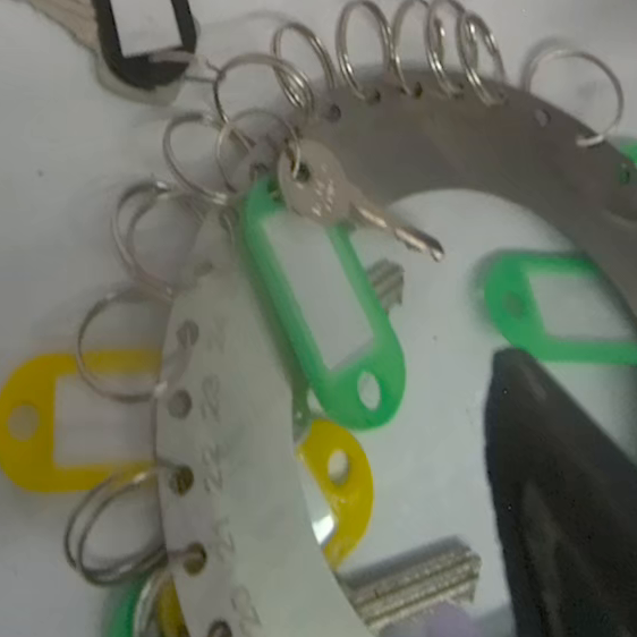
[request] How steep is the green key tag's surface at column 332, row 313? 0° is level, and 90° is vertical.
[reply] 11 deg
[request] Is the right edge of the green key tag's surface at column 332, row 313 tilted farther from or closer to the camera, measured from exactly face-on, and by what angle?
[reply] Farther by 23 deg
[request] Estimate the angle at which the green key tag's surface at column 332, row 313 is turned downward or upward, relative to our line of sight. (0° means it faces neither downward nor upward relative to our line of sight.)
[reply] Up by 10 deg
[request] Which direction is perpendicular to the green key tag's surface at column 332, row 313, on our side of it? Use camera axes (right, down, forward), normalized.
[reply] [0.37, -0.16, -0.91]
